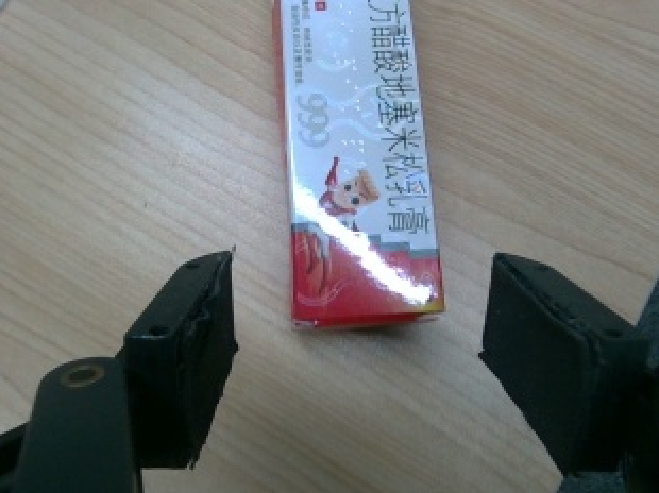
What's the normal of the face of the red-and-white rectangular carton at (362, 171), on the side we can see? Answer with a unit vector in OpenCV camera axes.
x=0.00, y=-0.22, z=-0.98

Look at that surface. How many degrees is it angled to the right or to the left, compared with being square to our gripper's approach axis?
to the left by 2°

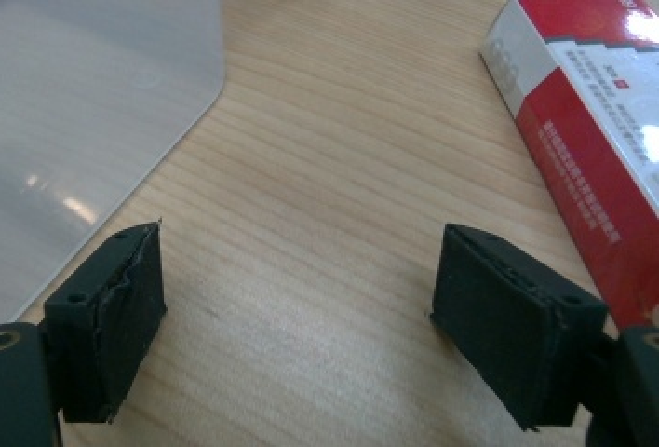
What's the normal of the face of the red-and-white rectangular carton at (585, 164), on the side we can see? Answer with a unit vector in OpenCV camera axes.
x=-0.97, y=0.03, z=-0.23

